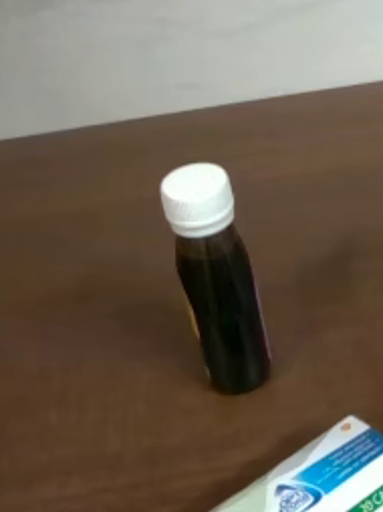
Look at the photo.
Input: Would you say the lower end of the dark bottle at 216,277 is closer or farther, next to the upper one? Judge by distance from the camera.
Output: Farther.
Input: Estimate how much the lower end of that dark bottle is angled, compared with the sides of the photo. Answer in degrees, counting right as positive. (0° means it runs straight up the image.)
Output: 14
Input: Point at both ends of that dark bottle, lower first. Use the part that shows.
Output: 245,391 and 188,165
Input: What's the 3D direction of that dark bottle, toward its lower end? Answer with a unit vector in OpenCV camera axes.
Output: x=0.22, y=0.84, z=0.49
